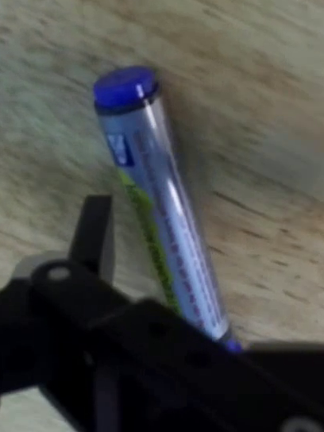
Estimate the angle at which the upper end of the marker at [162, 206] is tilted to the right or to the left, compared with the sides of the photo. Left by 19°
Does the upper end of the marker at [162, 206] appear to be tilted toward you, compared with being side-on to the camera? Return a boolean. True
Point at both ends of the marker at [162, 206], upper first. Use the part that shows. [115, 70] and [211, 347]
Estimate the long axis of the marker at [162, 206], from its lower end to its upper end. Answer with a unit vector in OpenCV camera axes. (-0.29, -0.82, -0.50)
